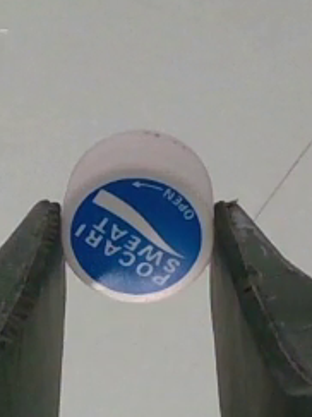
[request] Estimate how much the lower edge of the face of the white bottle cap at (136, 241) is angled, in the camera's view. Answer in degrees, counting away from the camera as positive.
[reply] 24
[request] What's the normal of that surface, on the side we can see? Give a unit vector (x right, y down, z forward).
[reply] (0.01, 0.36, -0.93)
